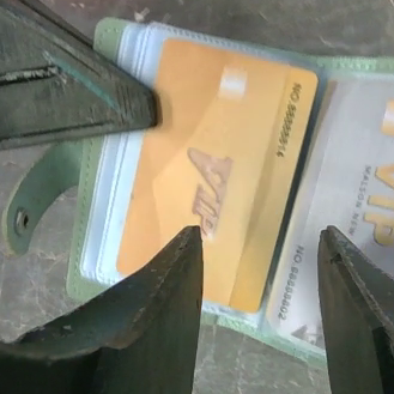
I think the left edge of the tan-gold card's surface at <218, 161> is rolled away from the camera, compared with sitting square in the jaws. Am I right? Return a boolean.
True

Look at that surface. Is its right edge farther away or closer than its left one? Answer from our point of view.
Closer.

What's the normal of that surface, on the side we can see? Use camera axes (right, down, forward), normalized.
(-0.35, 0.07, -0.93)

